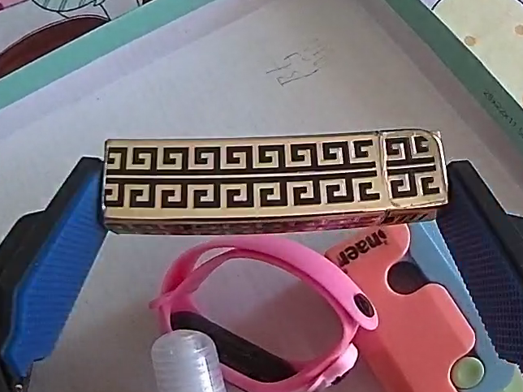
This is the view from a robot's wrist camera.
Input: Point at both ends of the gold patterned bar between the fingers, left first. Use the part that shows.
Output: (101, 185) and (446, 174)
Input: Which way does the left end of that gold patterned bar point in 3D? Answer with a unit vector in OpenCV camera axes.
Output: x=-1.00, y=0.03, z=0.02
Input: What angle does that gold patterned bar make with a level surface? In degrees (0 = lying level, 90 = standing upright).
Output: 6 degrees
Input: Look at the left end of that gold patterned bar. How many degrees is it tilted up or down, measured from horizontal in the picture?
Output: 2 degrees down
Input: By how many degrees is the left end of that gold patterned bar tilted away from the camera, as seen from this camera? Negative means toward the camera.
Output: 0
